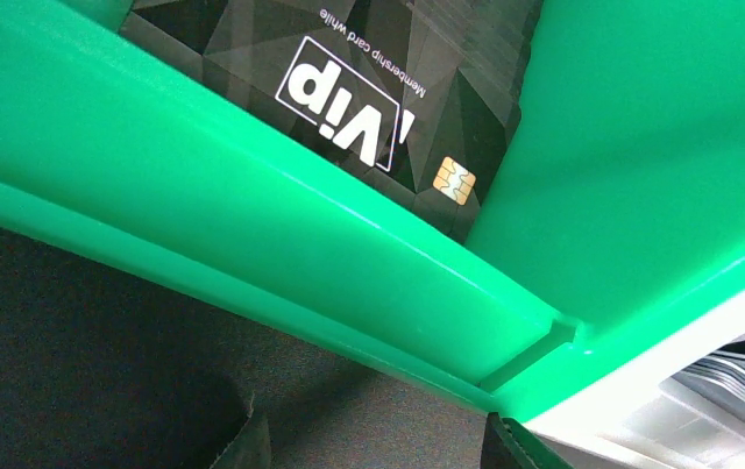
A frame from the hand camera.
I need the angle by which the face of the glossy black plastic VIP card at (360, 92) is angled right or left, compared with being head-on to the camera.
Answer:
right by 26°
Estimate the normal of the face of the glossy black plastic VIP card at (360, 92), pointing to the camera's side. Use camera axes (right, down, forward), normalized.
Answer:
x=0.45, y=0.04, z=-0.89
